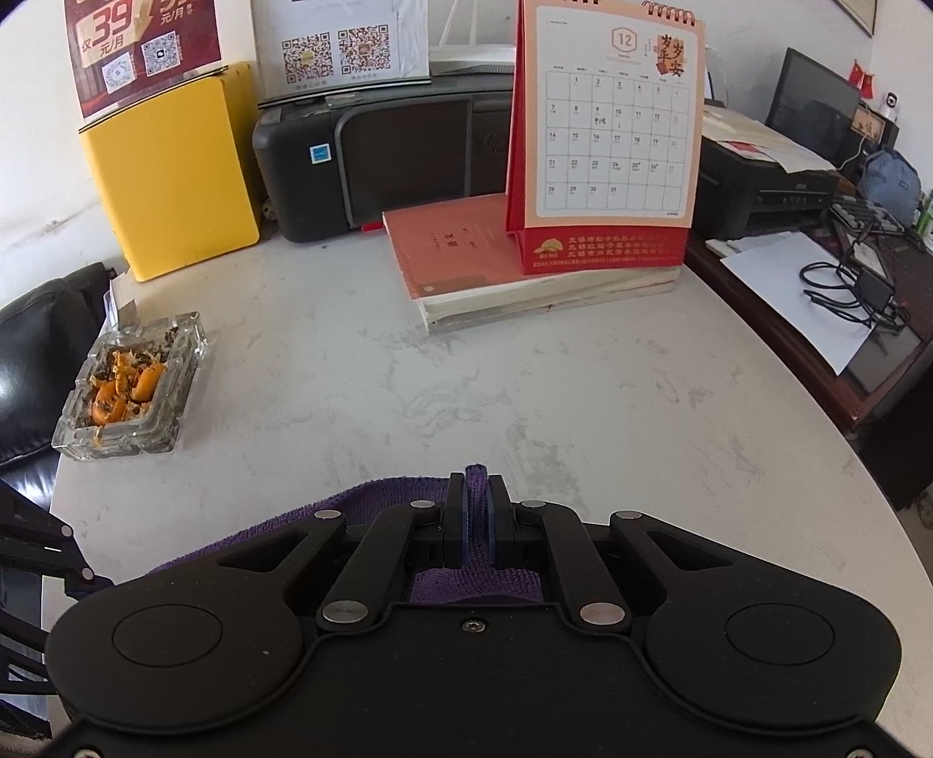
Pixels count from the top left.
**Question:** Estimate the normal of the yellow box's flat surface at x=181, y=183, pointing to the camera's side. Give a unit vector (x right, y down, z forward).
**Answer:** x=0.29, y=0.71, z=-0.64

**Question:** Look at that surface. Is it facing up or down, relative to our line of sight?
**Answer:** down

